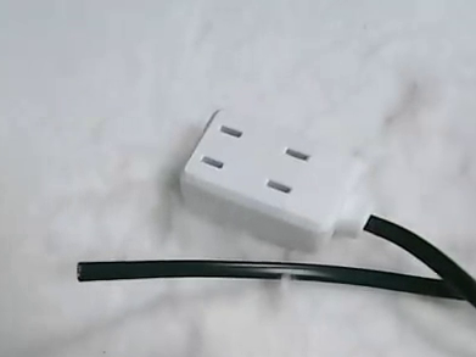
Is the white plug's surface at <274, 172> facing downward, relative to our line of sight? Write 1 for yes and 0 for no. 0
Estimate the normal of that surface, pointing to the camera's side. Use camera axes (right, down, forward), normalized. (-0.02, -0.46, -0.89)
